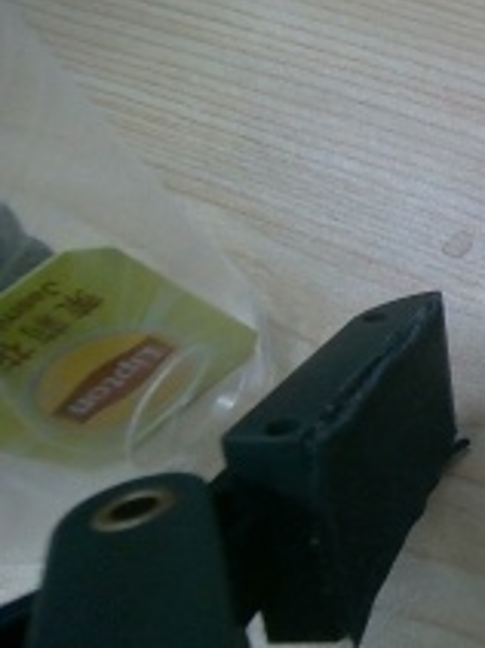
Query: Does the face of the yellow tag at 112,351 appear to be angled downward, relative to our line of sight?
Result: yes
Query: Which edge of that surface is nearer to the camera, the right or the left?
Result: left
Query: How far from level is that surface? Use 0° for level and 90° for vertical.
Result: 83 degrees
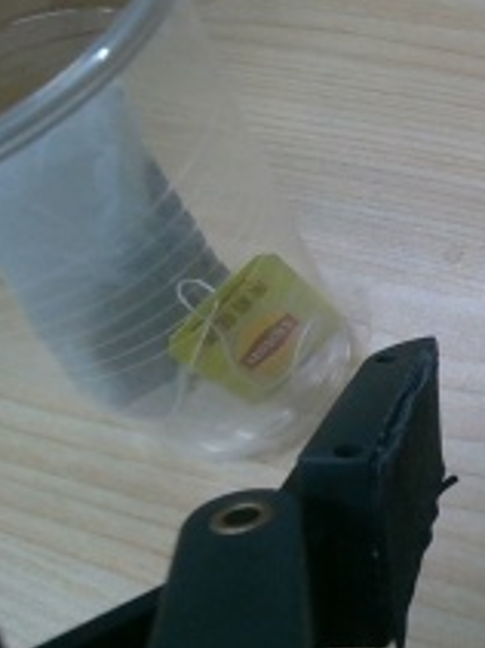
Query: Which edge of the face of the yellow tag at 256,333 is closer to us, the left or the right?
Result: left
